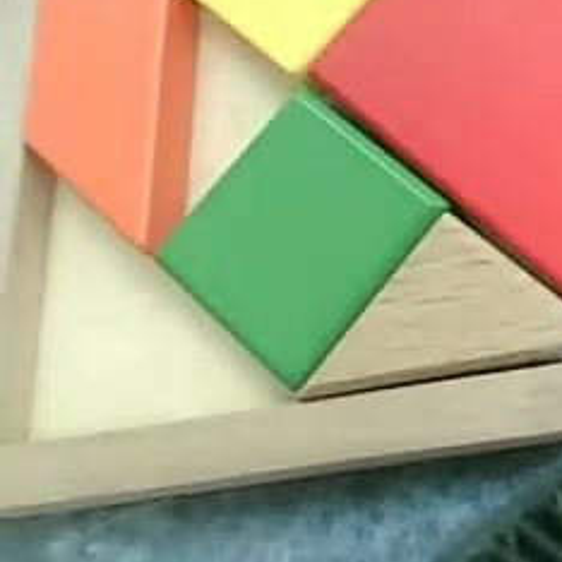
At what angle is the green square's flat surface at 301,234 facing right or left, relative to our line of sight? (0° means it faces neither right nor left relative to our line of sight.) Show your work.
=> Normal (right, down, forward): x=-0.58, y=-0.24, z=-0.78
Result: 36° left
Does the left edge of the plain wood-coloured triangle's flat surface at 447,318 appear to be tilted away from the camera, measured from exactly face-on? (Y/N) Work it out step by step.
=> Normal (right, down, forward): x=-0.56, y=-0.23, z=-0.80
Result: Y
